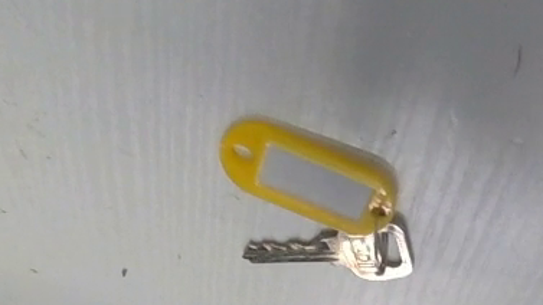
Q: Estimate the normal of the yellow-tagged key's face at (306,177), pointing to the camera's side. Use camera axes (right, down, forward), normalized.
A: [-0.28, 0.52, -0.80]
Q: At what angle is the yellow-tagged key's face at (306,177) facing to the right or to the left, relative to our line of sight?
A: Left by 17°
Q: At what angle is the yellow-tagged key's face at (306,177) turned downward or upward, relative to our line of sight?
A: Down by 35°
